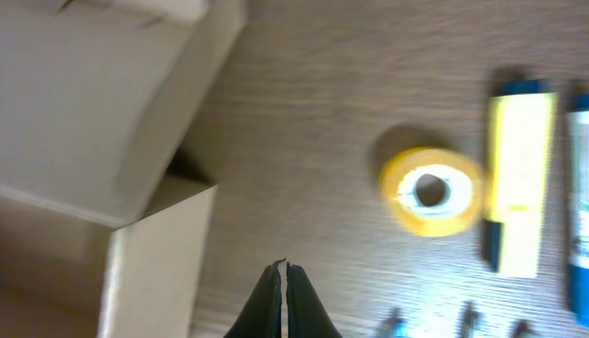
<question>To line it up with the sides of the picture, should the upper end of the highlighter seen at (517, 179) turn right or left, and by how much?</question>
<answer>turn it 3° left</answer>
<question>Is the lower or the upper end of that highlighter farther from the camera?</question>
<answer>lower</answer>
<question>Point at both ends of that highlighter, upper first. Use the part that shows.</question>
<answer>(522, 80) and (511, 278)</answer>
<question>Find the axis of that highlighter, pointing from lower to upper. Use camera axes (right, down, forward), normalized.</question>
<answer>x=-0.03, y=-0.99, z=-0.12</answer>
